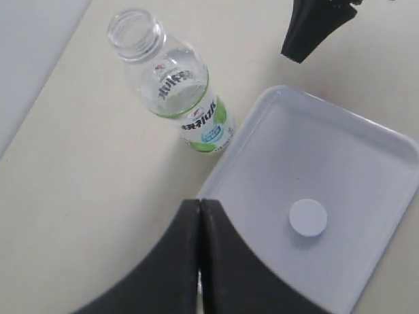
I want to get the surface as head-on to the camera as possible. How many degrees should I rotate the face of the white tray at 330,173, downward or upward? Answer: Turn it 12° downward
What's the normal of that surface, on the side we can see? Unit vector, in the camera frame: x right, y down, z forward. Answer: x=-0.22, y=-0.25, z=-0.94
